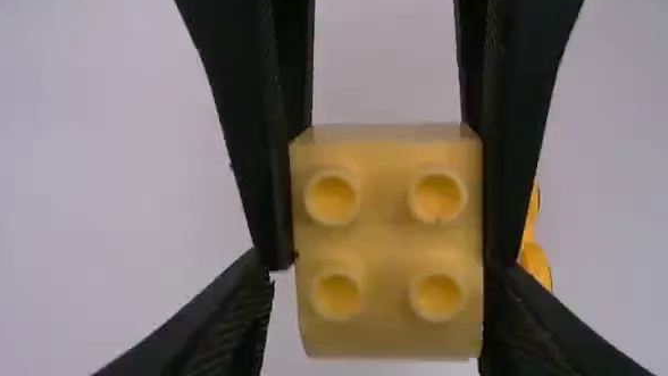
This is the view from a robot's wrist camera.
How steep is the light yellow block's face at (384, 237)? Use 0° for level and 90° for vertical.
34°
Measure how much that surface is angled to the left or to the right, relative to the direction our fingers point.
left by 1°
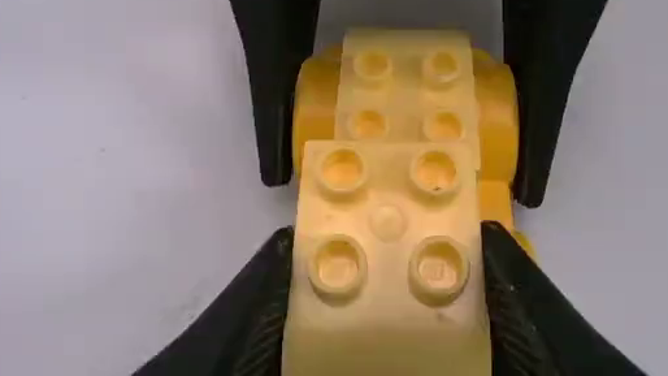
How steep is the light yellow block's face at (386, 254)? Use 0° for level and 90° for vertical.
1°
